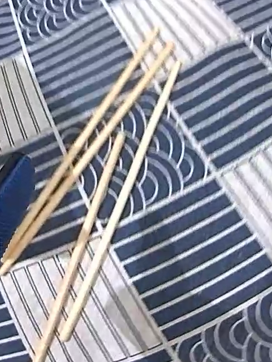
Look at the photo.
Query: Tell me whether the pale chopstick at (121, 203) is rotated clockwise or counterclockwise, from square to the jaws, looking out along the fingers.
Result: clockwise
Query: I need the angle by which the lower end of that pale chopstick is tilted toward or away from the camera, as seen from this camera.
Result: toward the camera by 8 deg
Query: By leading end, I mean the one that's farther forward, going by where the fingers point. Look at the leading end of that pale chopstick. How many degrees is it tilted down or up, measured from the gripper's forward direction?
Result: up by 43 deg
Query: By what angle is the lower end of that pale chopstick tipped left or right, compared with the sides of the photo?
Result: left by 22 deg
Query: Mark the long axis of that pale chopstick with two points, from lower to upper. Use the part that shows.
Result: (63, 341) and (177, 60)
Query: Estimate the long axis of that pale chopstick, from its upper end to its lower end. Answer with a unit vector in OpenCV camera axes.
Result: x=-0.36, y=0.92, z=-0.19
